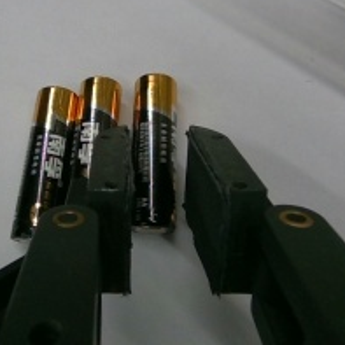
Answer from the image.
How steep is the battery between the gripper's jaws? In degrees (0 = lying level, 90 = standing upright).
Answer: 2 degrees
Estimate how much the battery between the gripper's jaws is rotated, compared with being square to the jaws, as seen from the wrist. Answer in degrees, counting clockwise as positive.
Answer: 3
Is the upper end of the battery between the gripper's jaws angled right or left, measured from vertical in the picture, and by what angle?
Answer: right by 1 degree
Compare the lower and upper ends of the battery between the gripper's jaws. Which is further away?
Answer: the upper end
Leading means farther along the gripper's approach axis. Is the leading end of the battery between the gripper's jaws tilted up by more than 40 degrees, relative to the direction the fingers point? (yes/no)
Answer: yes
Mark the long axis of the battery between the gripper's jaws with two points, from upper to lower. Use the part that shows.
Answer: 155,74 and 153,231
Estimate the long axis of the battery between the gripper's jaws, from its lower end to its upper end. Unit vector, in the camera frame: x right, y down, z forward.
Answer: (0.00, -0.95, 0.30)
